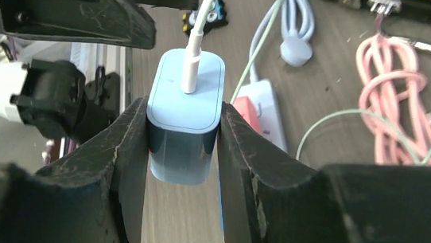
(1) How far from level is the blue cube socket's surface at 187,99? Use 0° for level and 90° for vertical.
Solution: 27 degrees.
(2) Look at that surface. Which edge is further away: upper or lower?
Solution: Upper.
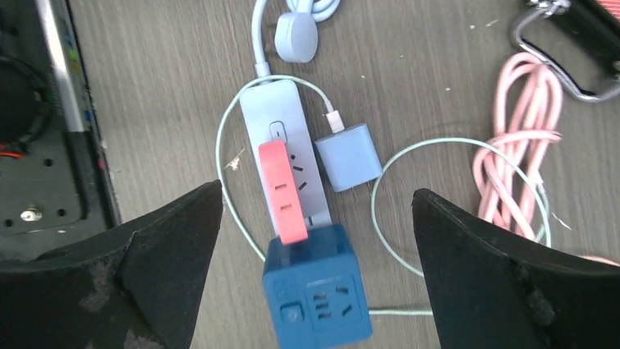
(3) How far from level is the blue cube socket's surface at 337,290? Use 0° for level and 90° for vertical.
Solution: 1 degree.
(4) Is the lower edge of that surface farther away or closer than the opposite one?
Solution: Farther away.
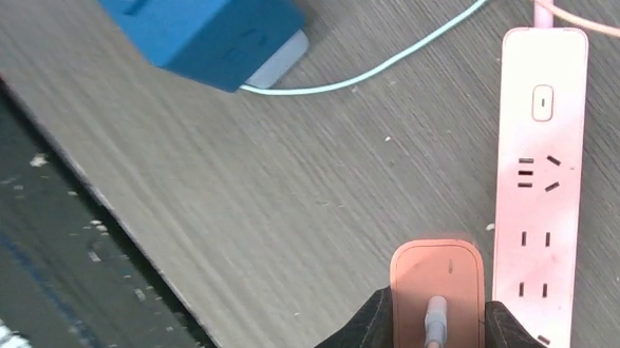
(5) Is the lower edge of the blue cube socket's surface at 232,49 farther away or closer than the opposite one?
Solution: Farther away.
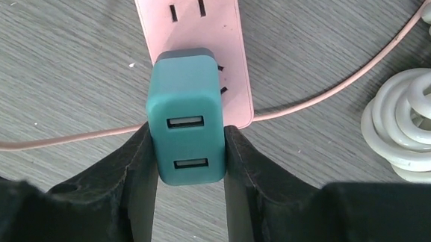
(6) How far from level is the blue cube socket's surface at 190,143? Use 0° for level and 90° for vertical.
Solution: 5 degrees.
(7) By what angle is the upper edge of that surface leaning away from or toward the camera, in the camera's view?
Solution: Toward by 33 degrees.
